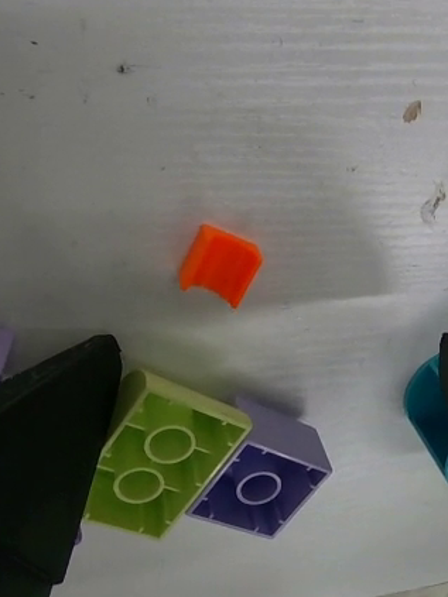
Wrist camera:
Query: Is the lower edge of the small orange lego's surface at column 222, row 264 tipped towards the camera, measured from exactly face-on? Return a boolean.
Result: false
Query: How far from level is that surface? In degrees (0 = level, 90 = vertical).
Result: 15 degrees
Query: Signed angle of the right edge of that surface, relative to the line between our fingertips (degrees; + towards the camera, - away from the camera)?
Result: -3
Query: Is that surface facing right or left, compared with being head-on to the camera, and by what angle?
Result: left by 5 degrees
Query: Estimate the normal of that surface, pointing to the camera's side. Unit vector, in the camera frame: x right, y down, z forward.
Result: x=-0.07, y=0.33, z=-0.94
